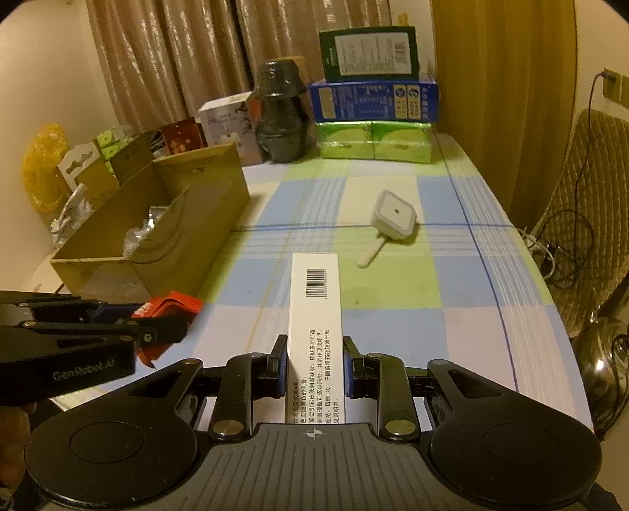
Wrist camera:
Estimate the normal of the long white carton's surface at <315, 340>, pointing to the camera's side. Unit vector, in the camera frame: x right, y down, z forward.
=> (0.00, -0.62, -0.78)
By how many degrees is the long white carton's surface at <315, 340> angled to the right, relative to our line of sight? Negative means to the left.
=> 0
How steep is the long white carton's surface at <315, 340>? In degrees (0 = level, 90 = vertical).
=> 14°
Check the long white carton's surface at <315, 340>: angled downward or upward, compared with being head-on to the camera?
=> upward
